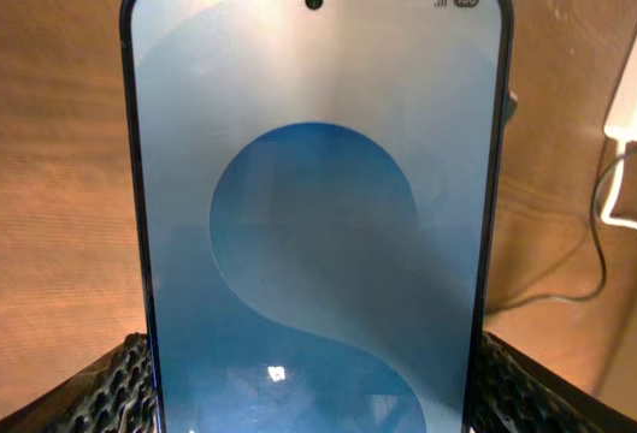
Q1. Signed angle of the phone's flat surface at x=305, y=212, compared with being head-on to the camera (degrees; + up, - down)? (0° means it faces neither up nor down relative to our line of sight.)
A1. -10

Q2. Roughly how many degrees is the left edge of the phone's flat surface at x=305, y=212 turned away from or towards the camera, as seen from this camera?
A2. 0 deg.

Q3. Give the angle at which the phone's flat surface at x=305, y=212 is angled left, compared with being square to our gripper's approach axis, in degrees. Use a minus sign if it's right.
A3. -2

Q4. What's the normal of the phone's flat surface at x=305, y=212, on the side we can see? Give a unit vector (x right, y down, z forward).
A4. (0.04, 0.18, -0.98)

